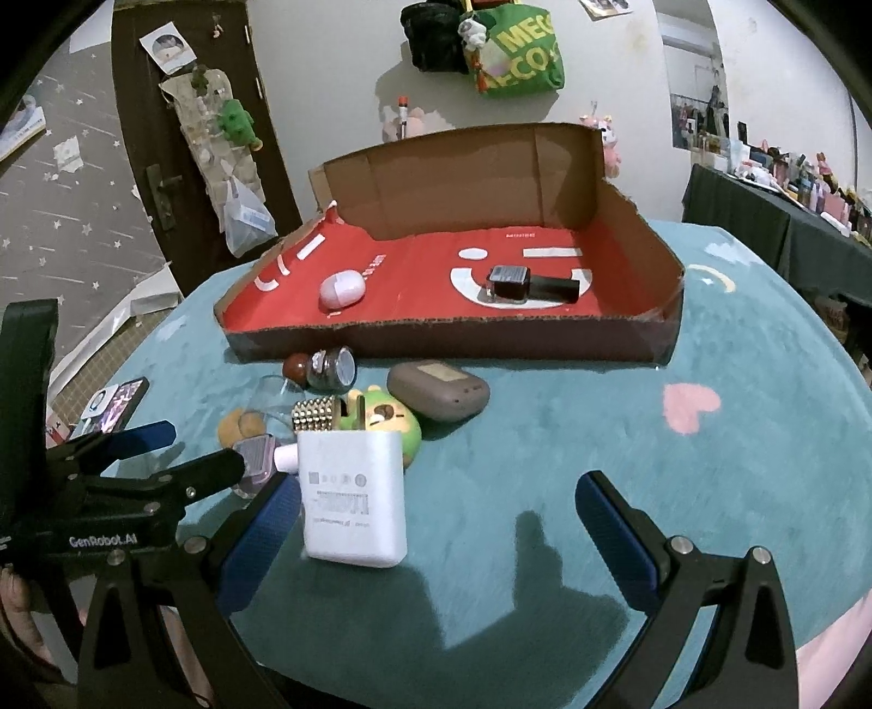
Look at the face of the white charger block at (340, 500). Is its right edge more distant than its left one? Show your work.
Normal (right, down, forward): (-0.19, -0.22, -0.96)
Result: no
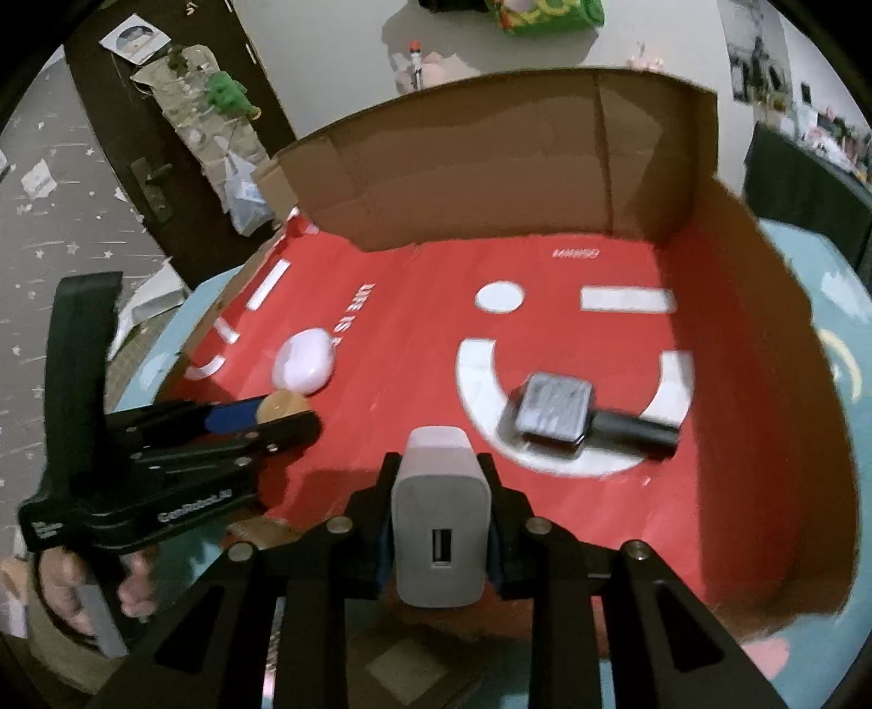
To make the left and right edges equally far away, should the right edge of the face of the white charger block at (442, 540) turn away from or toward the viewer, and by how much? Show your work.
Normal (right, down, forward): (-0.05, -0.03, -1.00)
Result: turn it 2° away from the viewer
